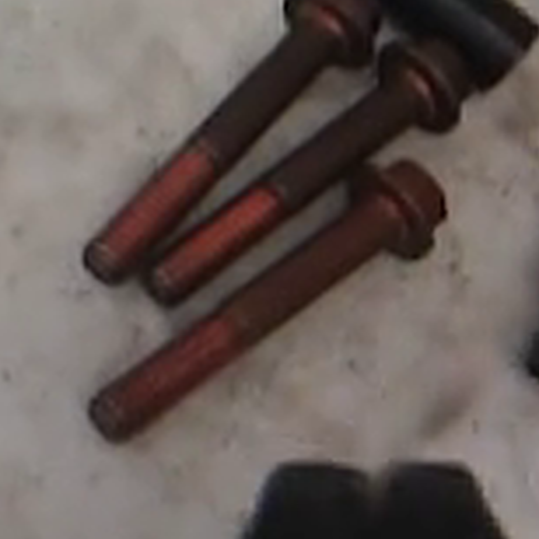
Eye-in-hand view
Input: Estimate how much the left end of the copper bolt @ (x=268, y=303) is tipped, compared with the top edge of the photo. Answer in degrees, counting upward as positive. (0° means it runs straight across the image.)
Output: -37
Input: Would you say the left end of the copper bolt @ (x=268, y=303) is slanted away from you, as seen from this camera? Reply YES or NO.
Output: NO
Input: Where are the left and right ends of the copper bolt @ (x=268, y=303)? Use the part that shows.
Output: (x=99, y=431) and (x=433, y=179)
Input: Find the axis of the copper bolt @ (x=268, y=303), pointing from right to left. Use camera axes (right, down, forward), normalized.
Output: x=-0.73, y=0.54, z=-0.41
